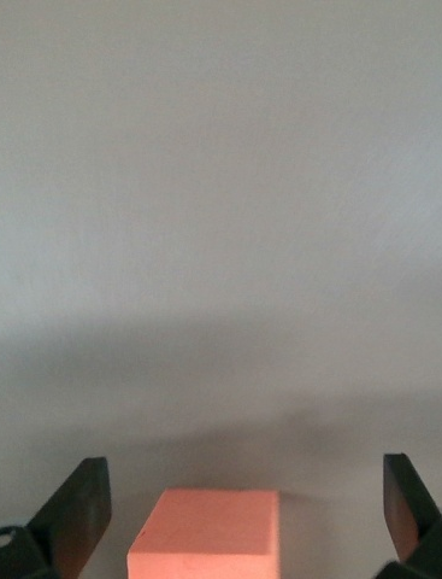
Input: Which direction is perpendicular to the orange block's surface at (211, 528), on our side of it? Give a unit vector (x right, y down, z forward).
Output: x=0.01, y=-1.00, z=-0.01
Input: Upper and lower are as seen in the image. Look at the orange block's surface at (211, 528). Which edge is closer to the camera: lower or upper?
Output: The lower edge.
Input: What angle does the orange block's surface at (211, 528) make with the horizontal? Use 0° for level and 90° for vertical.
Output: 88°.
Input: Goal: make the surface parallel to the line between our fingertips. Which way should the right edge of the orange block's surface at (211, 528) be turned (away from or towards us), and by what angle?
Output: Turn it towards us by 2°.
